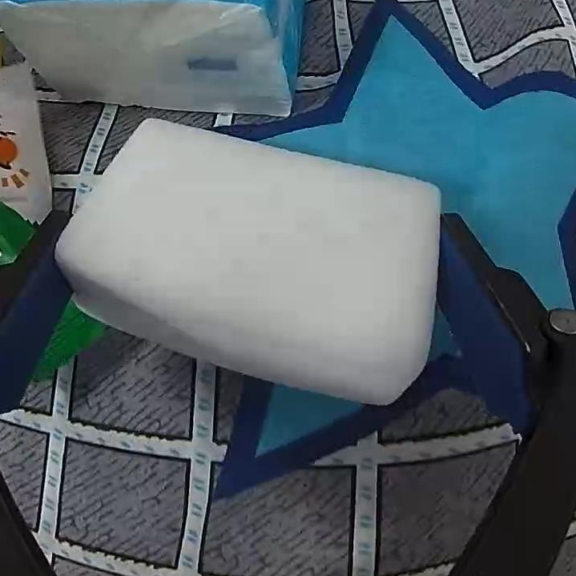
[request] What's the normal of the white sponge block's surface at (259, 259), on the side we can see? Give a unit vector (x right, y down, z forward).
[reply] (0.06, -0.45, -0.89)
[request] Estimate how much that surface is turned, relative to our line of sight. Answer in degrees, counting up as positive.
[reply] 30
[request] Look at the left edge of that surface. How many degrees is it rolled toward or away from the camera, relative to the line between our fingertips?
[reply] 0 degrees
